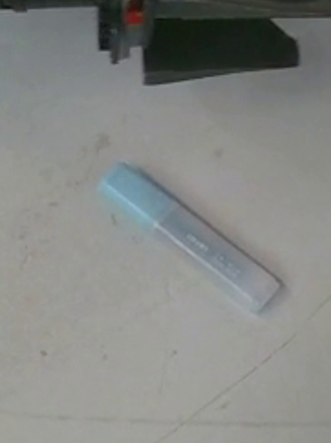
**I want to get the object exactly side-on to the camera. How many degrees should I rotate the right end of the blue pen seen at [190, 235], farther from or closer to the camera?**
Turn it 13 degrees farther from the camera.

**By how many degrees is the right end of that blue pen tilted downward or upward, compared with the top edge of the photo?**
38 degrees down.

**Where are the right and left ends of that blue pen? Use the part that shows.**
[271, 299] and [108, 171]

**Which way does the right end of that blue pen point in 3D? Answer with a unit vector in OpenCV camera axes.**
x=0.76, y=0.60, z=-0.26

